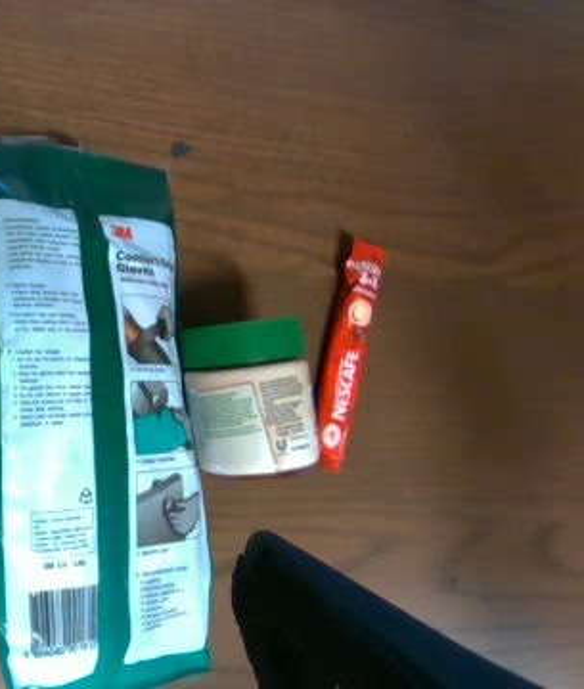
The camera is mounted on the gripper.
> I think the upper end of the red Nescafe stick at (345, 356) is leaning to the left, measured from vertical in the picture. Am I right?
no
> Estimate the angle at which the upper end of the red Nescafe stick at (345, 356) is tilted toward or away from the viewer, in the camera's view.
10° away
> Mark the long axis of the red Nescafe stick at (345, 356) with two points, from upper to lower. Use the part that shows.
(366, 240) and (324, 470)
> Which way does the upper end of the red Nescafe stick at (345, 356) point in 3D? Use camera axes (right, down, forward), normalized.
x=0.17, y=-0.97, z=0.18
